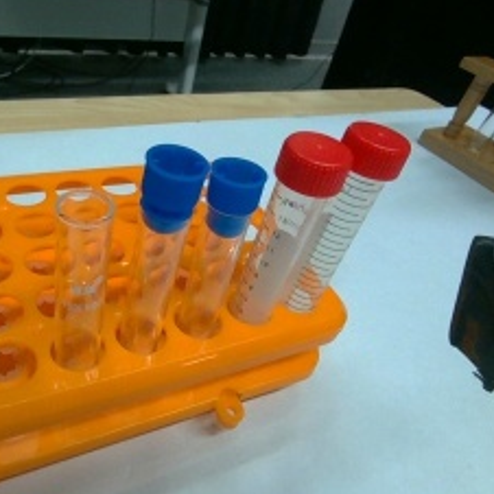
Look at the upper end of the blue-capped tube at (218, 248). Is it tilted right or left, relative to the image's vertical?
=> Right
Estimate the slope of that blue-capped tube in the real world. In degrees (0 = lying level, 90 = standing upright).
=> 87°
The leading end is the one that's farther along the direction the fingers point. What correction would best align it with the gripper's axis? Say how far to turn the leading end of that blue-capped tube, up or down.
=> Turn it 66° up
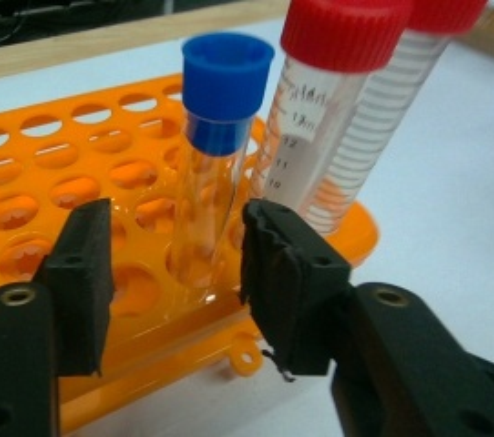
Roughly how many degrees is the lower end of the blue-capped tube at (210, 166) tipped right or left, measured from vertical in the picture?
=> 11° left
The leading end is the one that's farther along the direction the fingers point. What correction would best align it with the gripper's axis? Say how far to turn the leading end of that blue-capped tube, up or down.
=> Turn it 57° up
